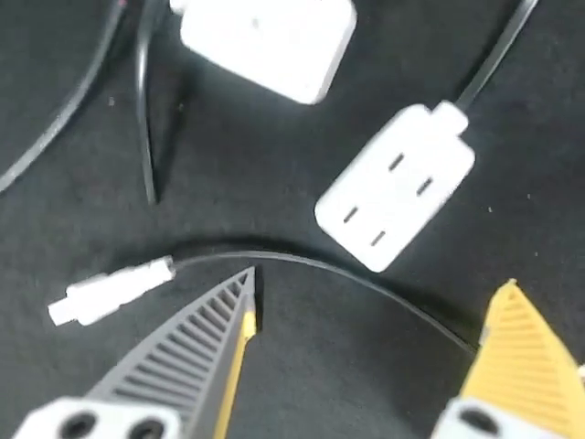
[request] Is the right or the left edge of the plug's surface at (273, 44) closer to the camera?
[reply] right
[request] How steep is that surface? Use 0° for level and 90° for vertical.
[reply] 2 degrees
